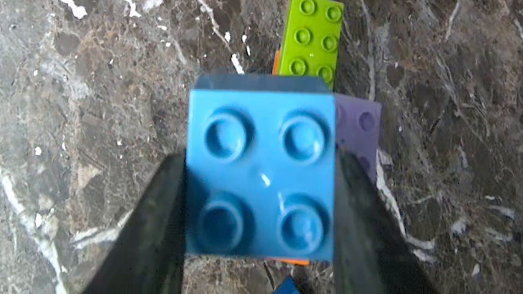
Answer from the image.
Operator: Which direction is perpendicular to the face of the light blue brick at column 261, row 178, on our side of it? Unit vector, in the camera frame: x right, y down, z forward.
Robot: [0.08, 0.22, -0.97]
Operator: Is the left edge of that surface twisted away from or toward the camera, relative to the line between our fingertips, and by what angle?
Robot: toward by 4°
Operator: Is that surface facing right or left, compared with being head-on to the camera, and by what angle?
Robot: right by 5°
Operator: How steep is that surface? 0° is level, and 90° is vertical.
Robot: 7°
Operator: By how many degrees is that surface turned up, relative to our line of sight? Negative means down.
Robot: -16
